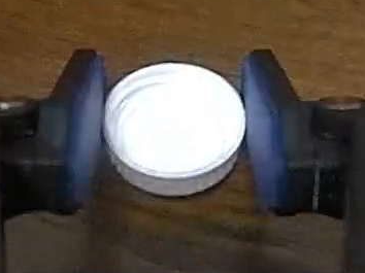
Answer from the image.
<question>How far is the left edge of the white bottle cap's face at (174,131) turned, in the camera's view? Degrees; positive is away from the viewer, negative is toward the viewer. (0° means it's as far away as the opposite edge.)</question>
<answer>1</answer>
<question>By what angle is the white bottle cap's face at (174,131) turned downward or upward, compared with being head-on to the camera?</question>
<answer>Upward by 32°</answer>
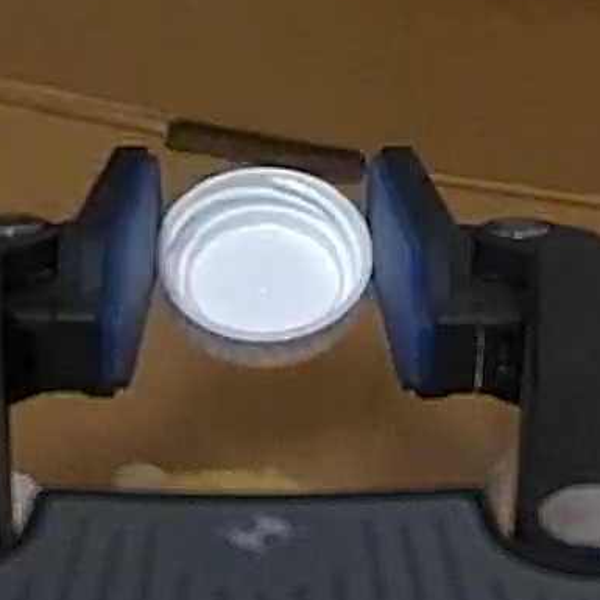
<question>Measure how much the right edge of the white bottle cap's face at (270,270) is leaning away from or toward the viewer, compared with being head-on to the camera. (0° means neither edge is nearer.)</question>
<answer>Away from the viewer by 1°</answer>
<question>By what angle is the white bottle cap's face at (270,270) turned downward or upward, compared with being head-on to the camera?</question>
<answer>Upward by 23°</answer>
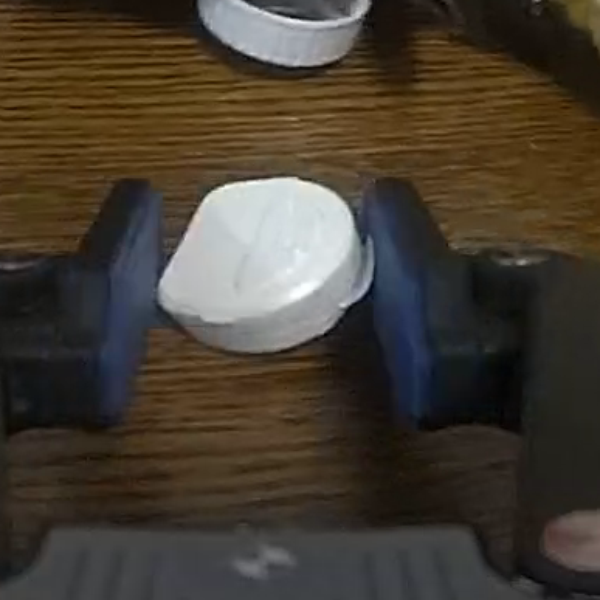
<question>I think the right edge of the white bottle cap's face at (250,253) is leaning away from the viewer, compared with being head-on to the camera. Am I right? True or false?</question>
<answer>False</answer>
